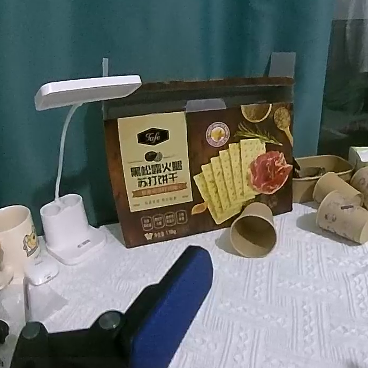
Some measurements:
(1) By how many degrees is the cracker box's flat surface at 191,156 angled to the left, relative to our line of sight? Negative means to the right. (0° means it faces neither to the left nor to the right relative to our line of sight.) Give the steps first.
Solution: Normal (right, down, forward): x=0.20, y=0.33, z=-0.92
Result: -13
